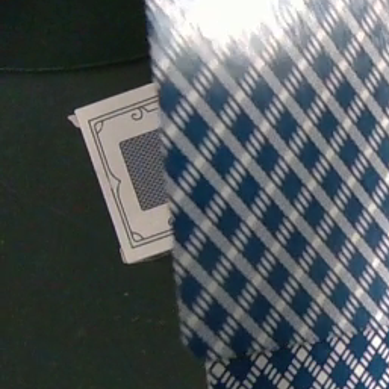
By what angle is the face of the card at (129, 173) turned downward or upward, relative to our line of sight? up by 2 degrees
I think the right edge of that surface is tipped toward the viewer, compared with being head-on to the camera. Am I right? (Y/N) Y
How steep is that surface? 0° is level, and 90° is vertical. 1 degree
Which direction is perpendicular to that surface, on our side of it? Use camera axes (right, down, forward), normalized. x=-0.47, y=0.01, z=-0.89
